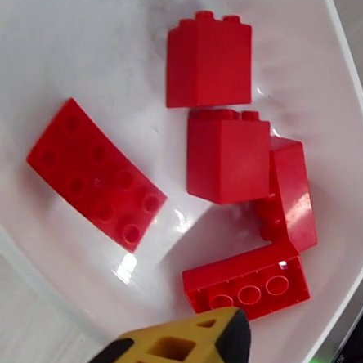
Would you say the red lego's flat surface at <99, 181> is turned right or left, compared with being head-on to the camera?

Right

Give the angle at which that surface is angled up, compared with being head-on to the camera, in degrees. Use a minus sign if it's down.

-7

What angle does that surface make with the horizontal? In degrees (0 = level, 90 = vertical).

2 degrees

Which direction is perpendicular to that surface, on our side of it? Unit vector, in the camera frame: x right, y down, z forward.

x=0.49, y=0.12, z=-0.87

